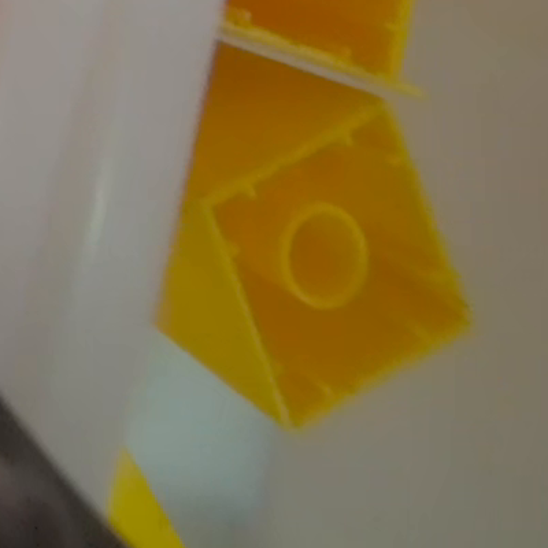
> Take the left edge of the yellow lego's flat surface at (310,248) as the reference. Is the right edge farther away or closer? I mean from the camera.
Farther away.
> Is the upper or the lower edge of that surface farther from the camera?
The lower edge.
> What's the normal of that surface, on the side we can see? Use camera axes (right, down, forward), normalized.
[0.59, 0.34, -0.73]
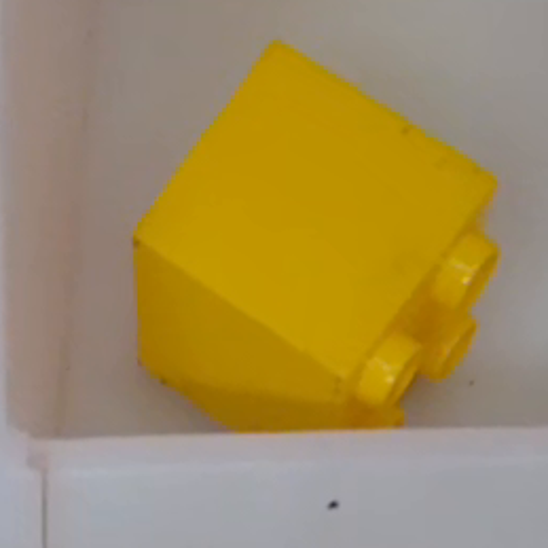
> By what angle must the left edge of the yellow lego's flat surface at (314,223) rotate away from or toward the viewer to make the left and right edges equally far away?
Turn it away from the viewer by 3°.
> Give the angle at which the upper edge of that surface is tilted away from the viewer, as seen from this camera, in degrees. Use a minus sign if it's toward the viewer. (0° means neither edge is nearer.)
34
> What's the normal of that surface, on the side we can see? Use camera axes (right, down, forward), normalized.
[0.02, -0.54, -0.84]
